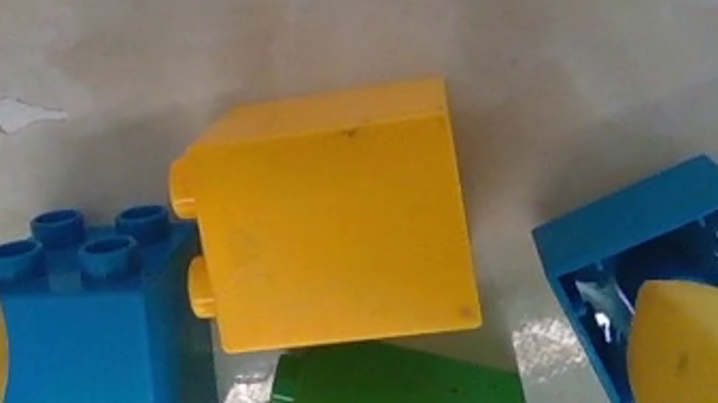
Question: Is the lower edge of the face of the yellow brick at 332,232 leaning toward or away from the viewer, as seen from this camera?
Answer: Away from the viewer.

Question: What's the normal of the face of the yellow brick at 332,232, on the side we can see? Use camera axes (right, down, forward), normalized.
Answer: x=-0.07, y=0.30, z=-0.95

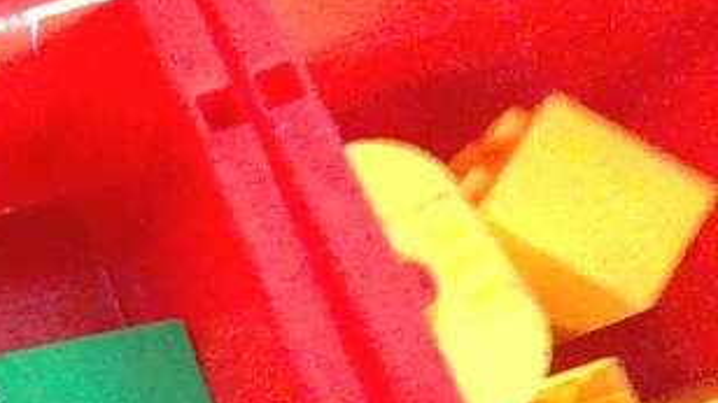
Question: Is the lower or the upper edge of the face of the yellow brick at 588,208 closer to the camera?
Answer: The lower edge.

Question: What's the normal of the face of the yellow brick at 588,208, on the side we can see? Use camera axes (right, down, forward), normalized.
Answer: x=0.37, y=-0.38, z=-0.85

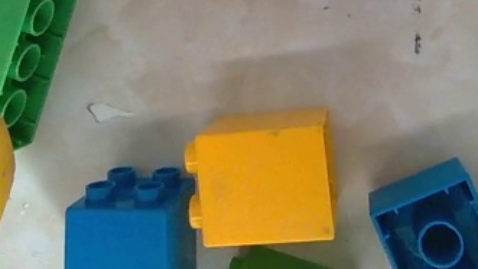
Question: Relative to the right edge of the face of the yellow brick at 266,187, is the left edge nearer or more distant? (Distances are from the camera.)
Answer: More distant.

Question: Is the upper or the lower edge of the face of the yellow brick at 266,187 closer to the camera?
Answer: The upper edge.

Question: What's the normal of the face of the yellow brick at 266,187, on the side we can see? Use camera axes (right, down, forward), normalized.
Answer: x=-0.19, y=0.21, z=-0.96

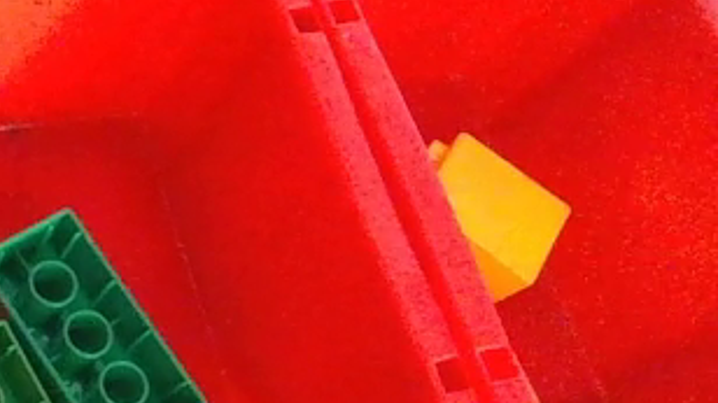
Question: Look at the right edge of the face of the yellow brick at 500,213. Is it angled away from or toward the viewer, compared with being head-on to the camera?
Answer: Away from the viewer.

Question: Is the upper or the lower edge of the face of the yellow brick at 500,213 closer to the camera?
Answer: The lower edge.

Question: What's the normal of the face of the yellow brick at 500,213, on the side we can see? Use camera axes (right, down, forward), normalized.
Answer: x=0.51, y=-0.44, z=-0.74

